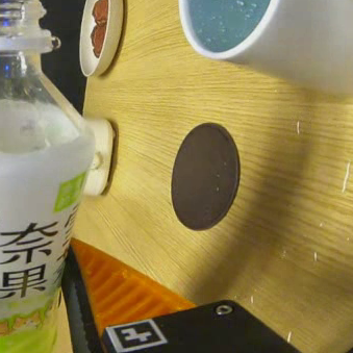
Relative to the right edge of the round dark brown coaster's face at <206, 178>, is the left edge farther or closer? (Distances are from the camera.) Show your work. Normal (right, down, forward): x=-0.84, y=-0.10, z=-0.53
Result: Farther.
